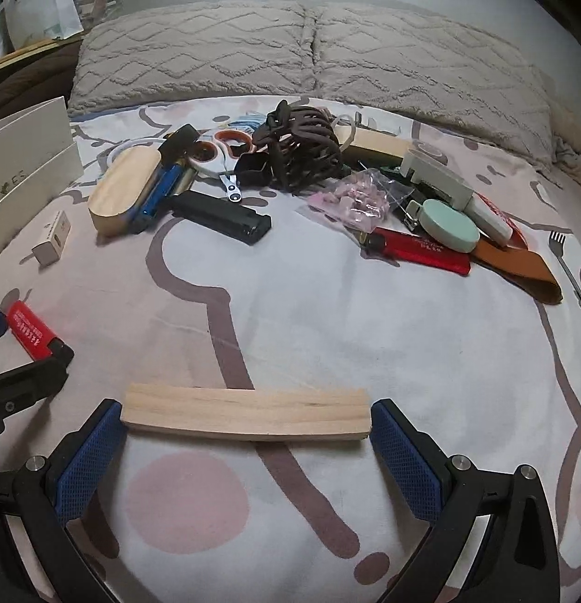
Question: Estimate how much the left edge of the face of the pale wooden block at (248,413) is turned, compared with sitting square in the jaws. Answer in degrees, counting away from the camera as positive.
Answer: 4

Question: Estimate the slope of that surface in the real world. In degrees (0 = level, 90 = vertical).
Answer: 1 degree.

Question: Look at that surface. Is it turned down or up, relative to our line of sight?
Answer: Up.

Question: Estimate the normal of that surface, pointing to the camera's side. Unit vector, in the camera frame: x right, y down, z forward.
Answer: x=0.04, y=-0.65, z=-0.76

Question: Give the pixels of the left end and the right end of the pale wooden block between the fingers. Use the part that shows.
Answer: (121,404) and (371,415)

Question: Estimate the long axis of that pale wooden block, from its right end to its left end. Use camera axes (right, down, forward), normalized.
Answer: x=-1.00, y=-0.01, z=-0.05

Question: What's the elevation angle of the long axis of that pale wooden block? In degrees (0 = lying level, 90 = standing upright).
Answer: 1 degree.

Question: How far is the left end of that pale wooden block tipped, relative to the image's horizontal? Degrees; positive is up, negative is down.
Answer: 3

